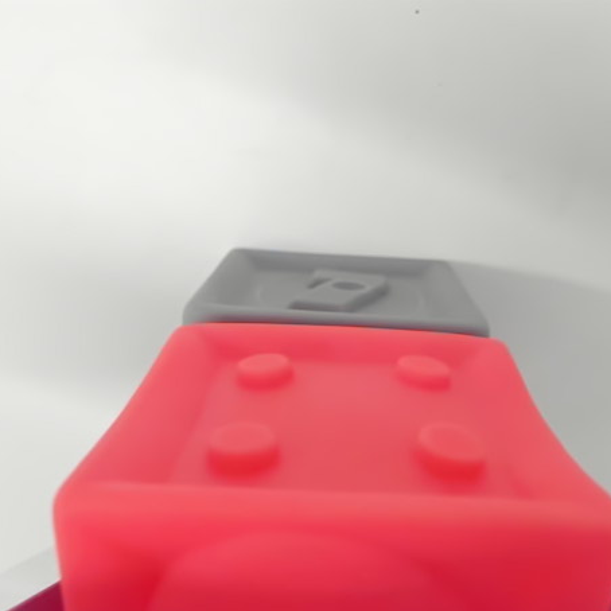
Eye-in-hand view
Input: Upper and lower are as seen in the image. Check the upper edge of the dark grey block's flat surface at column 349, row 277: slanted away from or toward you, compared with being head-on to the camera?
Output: Away
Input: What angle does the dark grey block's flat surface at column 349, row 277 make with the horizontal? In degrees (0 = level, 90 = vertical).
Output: 88 degrees
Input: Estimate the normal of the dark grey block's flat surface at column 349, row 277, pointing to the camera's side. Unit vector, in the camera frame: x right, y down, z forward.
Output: x=0.06, y=-0.96, z=-0.29
